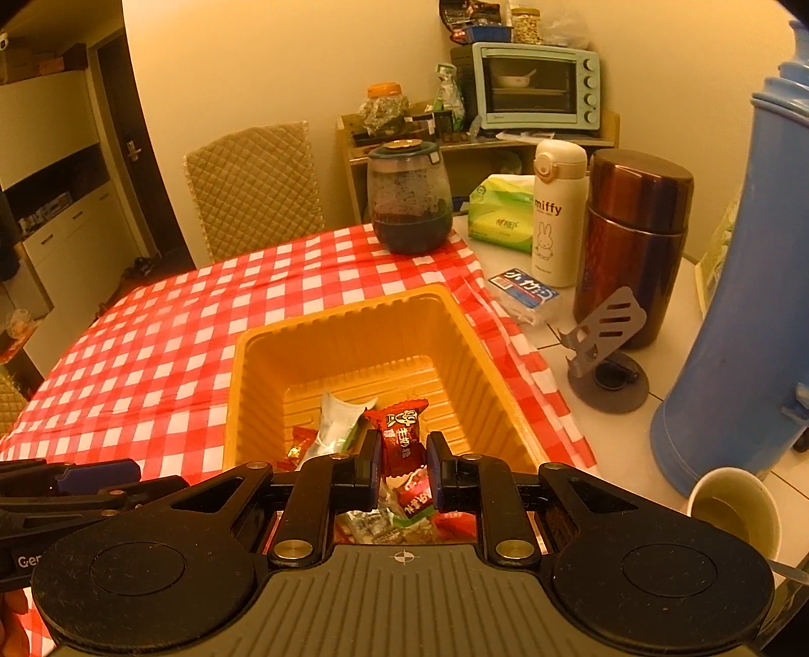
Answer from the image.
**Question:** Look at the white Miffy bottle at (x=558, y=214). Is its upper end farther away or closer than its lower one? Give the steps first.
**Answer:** Ends: upper (x=563, y=140); lower (x=549, y=288)
Axis, lower to upper (right, down, forward): (-0.09, -0.79, -0.61)
Result: Closer.

